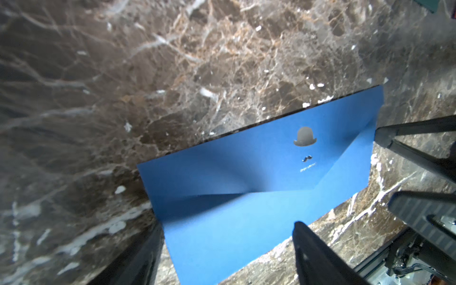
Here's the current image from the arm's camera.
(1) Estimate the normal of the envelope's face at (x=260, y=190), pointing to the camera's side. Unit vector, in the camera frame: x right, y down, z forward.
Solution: x=0.42, y=0.28, z=-0.86
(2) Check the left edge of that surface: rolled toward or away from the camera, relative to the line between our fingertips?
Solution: toward
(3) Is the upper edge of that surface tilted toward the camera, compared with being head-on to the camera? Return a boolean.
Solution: true
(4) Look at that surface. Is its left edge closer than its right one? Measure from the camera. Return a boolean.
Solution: true
